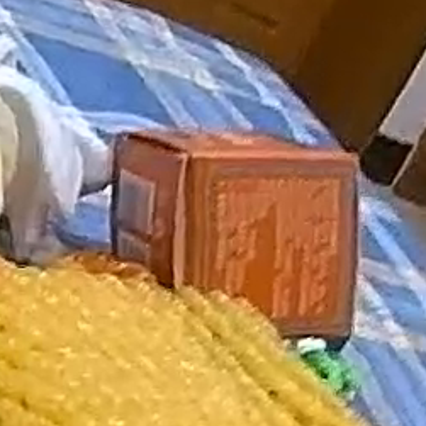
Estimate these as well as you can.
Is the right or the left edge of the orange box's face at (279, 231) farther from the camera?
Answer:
Right
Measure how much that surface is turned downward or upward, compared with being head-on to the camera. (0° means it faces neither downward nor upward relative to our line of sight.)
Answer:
Down by 13°
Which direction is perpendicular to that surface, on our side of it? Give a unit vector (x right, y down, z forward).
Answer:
x=0.45, y=0.18, z=-0.87
